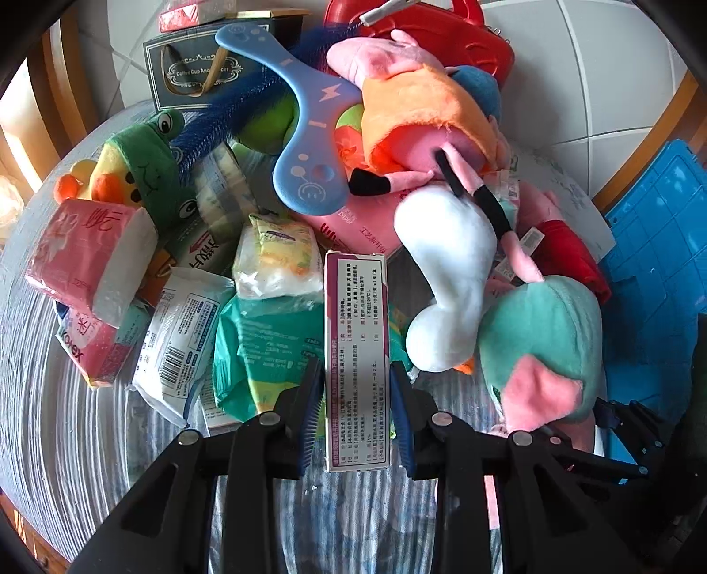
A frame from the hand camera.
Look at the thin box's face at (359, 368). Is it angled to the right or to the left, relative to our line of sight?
Right
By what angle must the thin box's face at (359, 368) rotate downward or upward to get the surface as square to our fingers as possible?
Turn it down by 29°
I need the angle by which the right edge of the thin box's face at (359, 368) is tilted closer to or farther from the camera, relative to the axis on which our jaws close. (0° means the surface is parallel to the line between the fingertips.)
Farther by 8°
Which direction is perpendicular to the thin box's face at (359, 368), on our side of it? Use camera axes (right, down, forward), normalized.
[0.16, -0.28, -0.95]
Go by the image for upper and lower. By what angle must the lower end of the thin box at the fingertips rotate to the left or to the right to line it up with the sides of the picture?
Turn it left by 1°
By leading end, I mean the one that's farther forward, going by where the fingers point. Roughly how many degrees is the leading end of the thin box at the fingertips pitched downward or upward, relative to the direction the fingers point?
Up by 61°
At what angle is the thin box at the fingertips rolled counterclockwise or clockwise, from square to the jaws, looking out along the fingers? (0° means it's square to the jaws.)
CCW by 2°
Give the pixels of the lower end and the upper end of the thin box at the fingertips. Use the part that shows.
(359, 471) and (354, 251)
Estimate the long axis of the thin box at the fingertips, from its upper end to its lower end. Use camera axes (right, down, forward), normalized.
[0.02, 0.96, -0.28]
